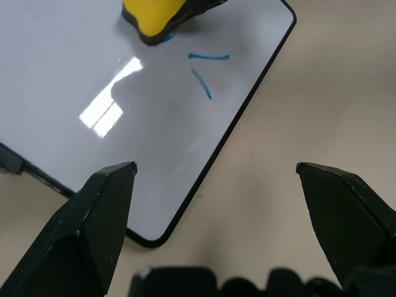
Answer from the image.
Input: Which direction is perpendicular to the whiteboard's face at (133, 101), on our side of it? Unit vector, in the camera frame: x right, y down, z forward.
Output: x=0.42, y=-0.20, z=-0.88
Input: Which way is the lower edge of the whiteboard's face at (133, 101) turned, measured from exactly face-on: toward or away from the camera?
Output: Toward the camera.
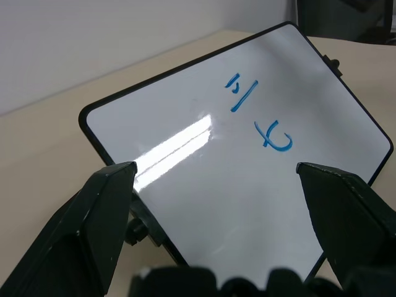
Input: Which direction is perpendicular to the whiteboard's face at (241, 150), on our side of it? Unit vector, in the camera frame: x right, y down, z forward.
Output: x=0.37, y=-0.36, z=-0.86
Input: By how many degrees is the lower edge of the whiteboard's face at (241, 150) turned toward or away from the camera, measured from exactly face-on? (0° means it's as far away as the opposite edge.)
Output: Toward the camera by 24°.
